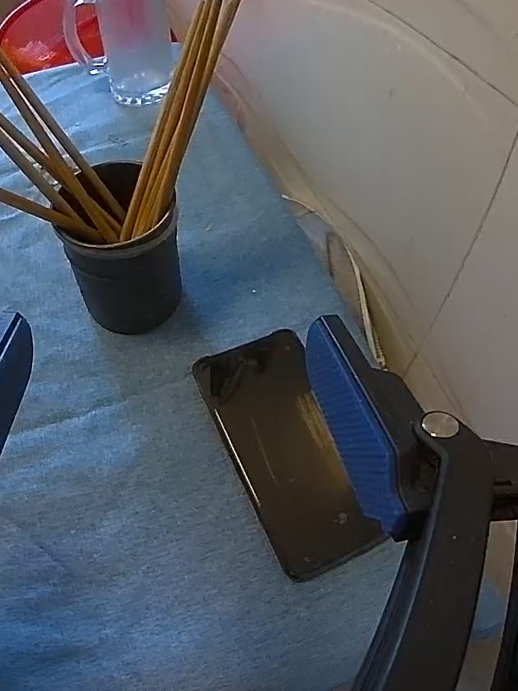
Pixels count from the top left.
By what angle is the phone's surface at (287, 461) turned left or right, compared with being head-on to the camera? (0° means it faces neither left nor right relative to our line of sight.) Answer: 7 degrees right
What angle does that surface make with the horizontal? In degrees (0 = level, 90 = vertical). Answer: 1 degree
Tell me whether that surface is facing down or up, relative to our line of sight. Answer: up
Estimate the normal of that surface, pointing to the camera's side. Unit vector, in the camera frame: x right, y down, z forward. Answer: [0.05, -0.49, -0.87]
